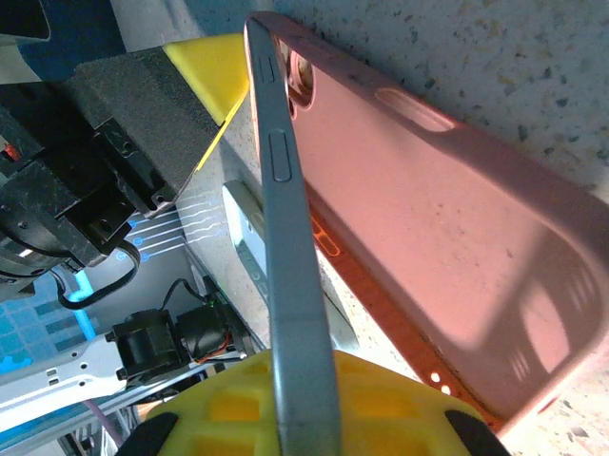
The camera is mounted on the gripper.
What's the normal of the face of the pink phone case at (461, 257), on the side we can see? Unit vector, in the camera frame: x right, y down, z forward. [-0.86, 0.35, -0.38]
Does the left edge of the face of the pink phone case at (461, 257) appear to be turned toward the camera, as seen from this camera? no
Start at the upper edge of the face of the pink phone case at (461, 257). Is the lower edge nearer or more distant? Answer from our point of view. more distant
